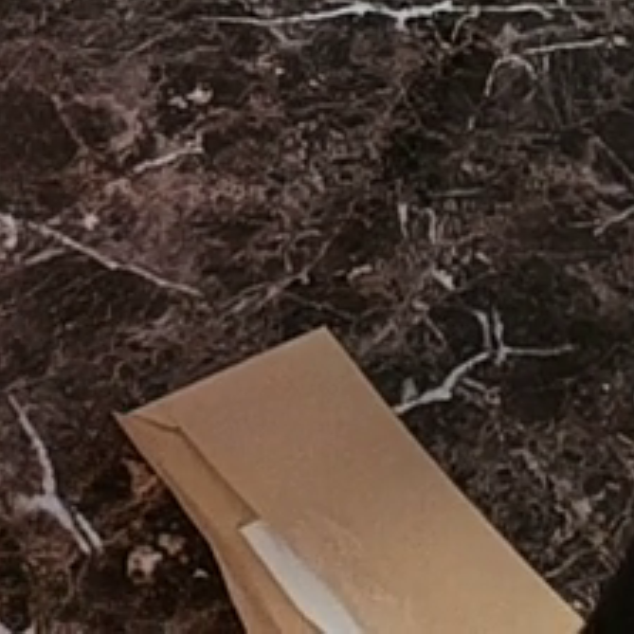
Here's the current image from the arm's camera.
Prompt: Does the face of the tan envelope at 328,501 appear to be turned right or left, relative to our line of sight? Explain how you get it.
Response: Normal (right, down, forward): (0.26, -0.55, -0.80)
Result: Right

